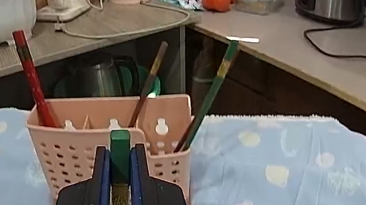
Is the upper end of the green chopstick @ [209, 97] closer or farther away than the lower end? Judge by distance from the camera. closer
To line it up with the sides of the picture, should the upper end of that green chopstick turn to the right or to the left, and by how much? turn it to the left by 27 degrees
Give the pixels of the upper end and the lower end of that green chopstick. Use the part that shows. [237, 41] and [180, 152]
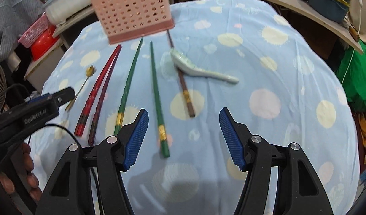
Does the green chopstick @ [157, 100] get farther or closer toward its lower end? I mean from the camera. closer
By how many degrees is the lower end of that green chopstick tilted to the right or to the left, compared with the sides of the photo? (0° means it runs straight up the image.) to the right by 8 degrees
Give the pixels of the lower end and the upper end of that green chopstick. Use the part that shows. [166, 157] and [151, 41]
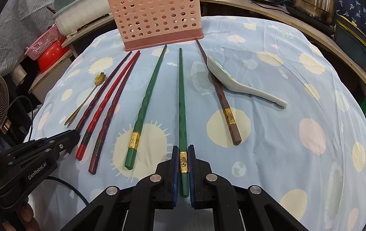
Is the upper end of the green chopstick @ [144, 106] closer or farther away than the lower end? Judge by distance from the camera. farther away
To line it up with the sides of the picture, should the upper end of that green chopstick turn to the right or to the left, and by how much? turn it to the left by 17 degrees
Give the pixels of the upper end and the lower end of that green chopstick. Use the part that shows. [166, 45] and [128, 169]
